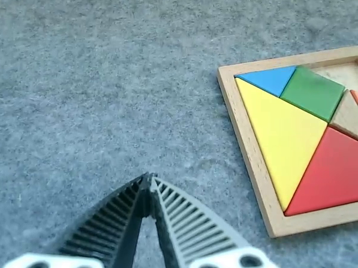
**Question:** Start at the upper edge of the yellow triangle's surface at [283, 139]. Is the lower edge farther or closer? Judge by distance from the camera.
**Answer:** Closer.

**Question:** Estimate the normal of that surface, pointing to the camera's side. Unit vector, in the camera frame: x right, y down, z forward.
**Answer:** x=0.02, y=-0.43, z=-0.90

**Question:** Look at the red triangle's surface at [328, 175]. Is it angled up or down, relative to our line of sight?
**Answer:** Up.

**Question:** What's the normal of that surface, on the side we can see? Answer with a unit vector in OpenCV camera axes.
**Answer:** x=0.04, y=-0.42, z=-0.91

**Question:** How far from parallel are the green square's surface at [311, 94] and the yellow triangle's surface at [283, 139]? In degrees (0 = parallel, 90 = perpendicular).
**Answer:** 2 degrees.

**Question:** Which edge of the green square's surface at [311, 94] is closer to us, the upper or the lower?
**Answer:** Lower.

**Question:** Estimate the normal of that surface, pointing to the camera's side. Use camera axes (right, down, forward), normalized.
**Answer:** x=0.04, y=-0.45, z=-0.89

